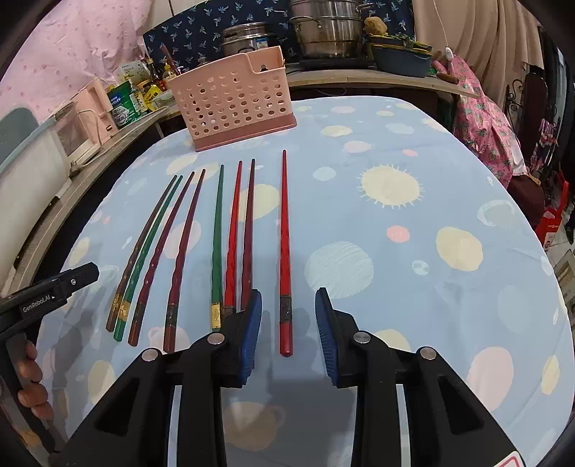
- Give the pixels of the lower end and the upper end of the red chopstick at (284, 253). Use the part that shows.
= (286, 356) and (284, 149)
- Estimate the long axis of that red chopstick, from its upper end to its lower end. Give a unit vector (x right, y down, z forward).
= x=0.01, y=0.74, z=-0.67
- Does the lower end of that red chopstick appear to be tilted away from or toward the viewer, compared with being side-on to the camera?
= toward
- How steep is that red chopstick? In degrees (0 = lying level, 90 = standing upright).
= 0 degrees
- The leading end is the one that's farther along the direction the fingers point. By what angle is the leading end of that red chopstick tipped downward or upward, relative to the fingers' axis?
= up by 35 degrees
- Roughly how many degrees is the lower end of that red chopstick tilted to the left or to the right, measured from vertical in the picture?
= right by 1 degree
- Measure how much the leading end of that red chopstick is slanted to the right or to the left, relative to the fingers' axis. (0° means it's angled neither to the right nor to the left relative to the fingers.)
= left by 1 degree
